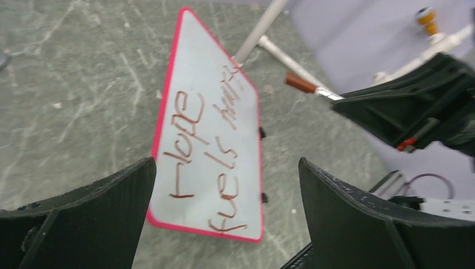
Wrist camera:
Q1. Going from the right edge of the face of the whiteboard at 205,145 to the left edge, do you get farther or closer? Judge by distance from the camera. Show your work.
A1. Normal (right, down, forward): (0.86, -0.23, -0.45)
Result: closer

